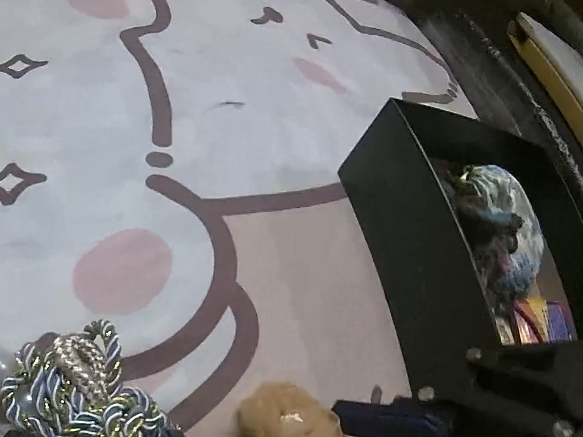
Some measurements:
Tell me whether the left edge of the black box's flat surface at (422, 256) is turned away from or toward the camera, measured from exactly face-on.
Away.
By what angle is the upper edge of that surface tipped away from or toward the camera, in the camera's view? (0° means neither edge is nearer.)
Toward by 4 deg.
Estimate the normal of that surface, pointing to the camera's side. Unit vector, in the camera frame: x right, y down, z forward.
(-0.86, 0.04, -0.51)
